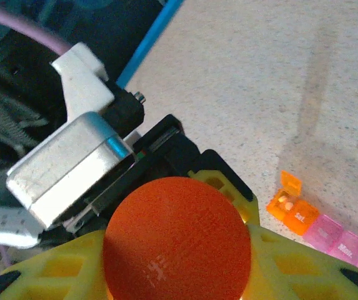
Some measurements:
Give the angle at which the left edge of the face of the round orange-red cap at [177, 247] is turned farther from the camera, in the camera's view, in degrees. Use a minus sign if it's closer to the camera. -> -1
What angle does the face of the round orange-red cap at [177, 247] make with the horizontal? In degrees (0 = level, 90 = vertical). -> 37°
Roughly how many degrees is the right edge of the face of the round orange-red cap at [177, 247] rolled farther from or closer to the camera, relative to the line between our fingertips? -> farther by 1°
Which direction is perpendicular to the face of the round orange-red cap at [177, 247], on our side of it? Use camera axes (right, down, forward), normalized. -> x=0.02, y=-0.38, z=-0.92
